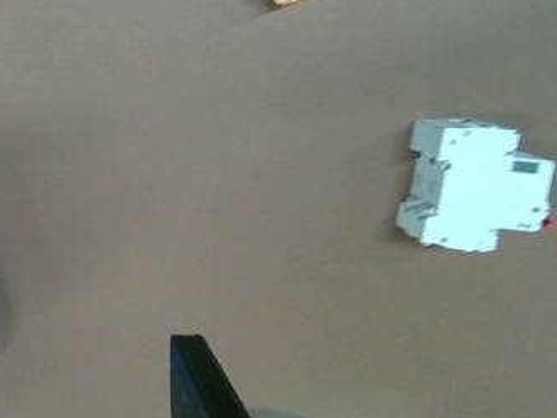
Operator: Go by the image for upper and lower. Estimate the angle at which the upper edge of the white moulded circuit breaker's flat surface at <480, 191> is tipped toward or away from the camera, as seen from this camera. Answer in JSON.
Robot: {"direction": "toward", "degrees": 16}
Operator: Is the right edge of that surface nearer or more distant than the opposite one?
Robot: more distant
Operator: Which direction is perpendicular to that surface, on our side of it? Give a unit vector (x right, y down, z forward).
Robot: x=0.26, y=0.28, z=-0.92
